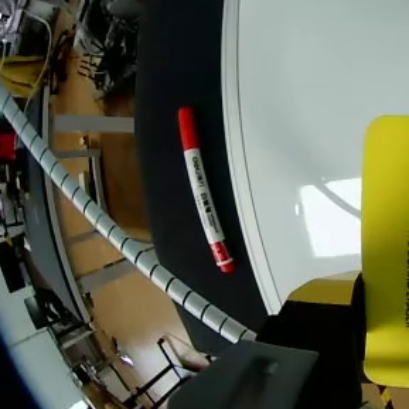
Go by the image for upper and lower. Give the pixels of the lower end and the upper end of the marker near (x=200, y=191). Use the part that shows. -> (x=228, y=272) and (x=184, y=107)
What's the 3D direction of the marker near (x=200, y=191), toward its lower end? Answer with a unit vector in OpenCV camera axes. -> (0.29, 0.96, -0.04)
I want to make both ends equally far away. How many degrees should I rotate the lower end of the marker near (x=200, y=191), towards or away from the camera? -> Turn it 5 deg away from the camera
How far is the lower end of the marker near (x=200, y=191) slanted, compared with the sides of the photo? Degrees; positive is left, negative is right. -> -15
